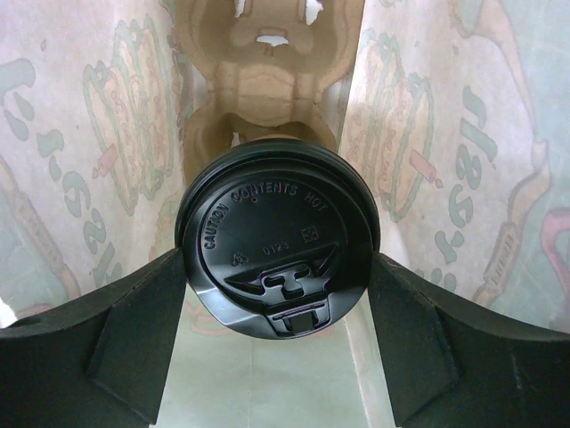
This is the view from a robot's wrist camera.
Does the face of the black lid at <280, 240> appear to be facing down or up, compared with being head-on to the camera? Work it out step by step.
Normal (right, down, forward): (0.01, 0.26, -0.97)
Result: Down.
